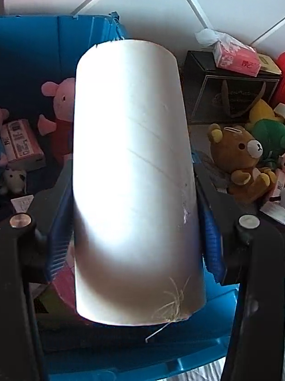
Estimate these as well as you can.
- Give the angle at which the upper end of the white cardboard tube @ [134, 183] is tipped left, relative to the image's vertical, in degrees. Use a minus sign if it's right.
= 3
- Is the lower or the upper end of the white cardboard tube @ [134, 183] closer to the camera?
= Lower.
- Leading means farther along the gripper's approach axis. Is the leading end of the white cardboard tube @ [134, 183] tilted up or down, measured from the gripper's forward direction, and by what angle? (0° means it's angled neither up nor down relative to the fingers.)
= 48 deg up.
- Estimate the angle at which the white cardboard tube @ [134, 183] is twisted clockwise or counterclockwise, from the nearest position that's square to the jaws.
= 4 deg counterclockwise.
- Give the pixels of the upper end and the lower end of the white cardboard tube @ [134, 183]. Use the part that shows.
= [126, 40] and [142, 325]
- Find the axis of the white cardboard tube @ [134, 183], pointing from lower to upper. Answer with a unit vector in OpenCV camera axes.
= x=-0.06, y=-0.99, z=0.12
